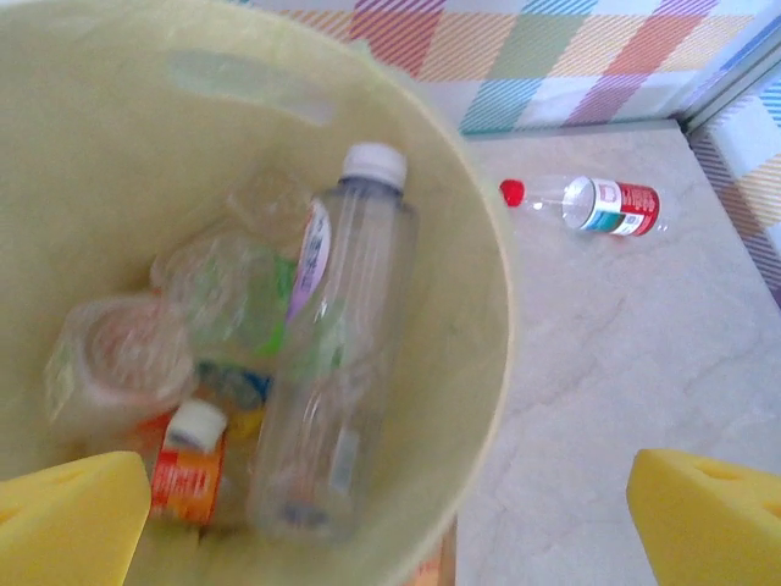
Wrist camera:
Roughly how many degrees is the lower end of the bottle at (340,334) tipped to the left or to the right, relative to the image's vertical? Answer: Left by 11 degrees
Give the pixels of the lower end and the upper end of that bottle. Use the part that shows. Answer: (300,539) and (378,143)
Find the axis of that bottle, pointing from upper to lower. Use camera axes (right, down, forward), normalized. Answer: [-0.18, 0.98, -0.11]
